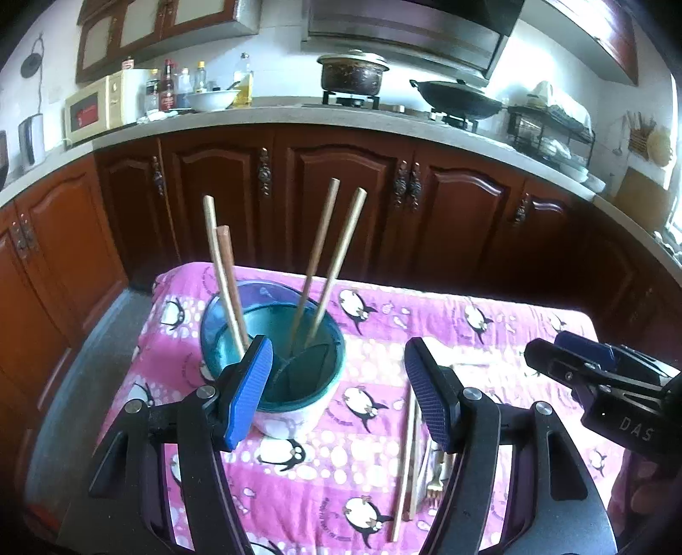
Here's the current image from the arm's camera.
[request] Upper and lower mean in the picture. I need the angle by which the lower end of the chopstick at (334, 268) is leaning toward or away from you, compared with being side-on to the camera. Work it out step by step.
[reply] Ends: lower (307, 348); upper (362, 188)
Axis, upper to lower (right, down, forward): x=-0.33, y=0.92, z=0.22
Result: 13° away
